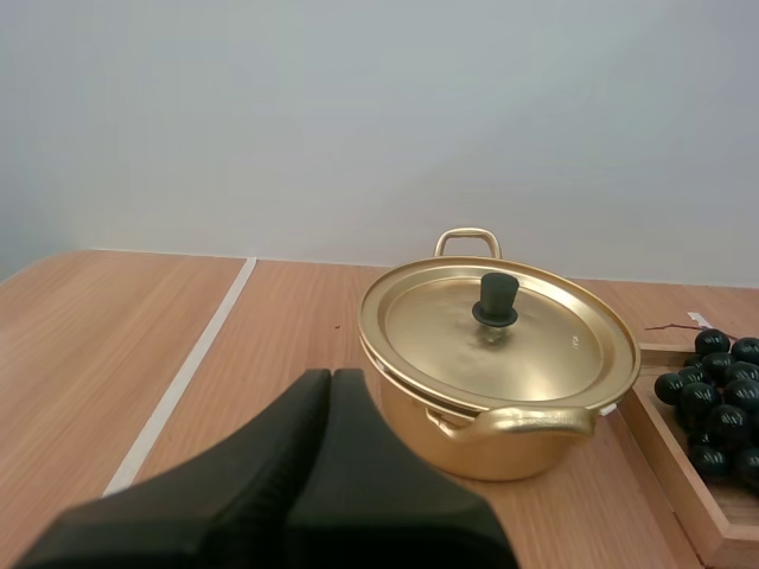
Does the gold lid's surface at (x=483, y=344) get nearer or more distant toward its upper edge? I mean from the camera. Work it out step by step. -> Normal (right, down, forward): x=0.03, y=-0.87, z=-0.49
Result: More distant
